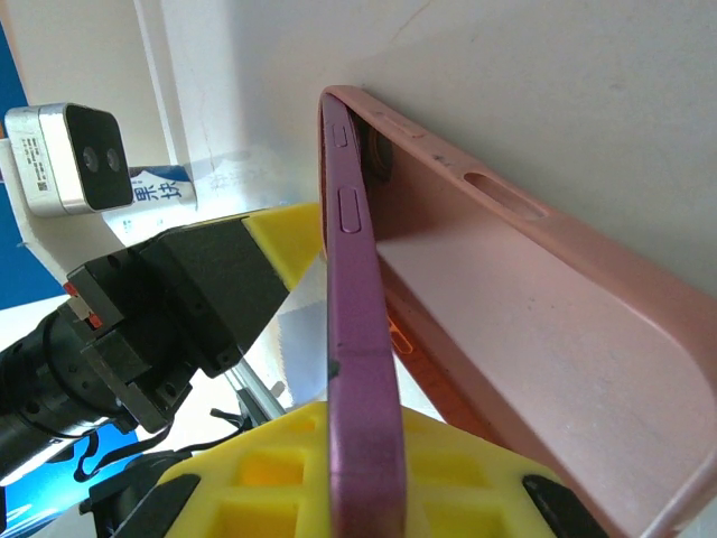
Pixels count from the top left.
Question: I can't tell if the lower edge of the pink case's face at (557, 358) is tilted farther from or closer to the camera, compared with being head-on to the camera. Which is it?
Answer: farther

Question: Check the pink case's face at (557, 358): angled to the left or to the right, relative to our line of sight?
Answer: left

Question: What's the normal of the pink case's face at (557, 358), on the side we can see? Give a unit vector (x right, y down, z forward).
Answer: x=-0.87, y=0.25, z=-0.44

